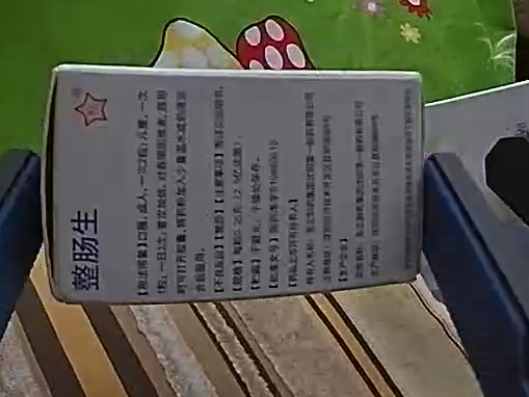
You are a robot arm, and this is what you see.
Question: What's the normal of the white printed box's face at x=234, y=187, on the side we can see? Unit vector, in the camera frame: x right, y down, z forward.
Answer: x=0.28, y=0.08, z=-0.96

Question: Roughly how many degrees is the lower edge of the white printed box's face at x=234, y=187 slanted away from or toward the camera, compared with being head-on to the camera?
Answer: 4 degrees away

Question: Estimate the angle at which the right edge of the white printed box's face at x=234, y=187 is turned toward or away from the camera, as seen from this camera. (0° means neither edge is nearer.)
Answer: 14 degrees away

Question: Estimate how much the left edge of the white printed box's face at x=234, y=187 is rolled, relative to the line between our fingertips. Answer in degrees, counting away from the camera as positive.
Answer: -12

